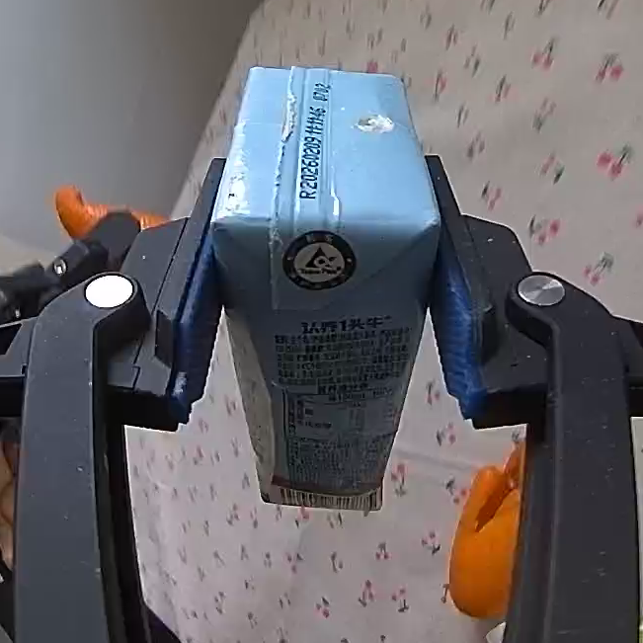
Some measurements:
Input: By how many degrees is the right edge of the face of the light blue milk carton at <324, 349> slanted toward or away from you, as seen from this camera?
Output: 2 deg away
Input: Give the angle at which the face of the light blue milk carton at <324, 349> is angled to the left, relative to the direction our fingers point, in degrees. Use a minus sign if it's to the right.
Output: -2
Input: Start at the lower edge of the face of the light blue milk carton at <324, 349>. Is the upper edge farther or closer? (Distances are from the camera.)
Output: closer
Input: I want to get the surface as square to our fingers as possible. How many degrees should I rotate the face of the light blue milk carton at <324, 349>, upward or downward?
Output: turn it 6 deg up
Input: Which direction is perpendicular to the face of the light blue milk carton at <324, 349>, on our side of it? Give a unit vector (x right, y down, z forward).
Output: [0.02, 0.74, -0.67]
